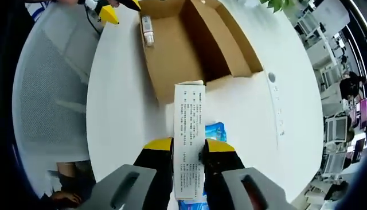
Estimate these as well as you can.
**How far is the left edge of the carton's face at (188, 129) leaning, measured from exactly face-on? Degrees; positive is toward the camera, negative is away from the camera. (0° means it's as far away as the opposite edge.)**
4

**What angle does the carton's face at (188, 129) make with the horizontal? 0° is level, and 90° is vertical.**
8°

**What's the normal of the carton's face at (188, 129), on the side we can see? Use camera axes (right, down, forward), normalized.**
x=0.02, y=-0.12, z=-0.99

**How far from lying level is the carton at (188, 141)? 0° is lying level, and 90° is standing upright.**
3°

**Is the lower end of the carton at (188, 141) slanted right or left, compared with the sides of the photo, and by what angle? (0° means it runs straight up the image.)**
3° left

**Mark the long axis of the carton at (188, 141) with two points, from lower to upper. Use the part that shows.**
(185, 200) and (191, 80)

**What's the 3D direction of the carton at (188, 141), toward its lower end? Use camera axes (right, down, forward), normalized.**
x=-0.05, y=0.99, z=-0.11

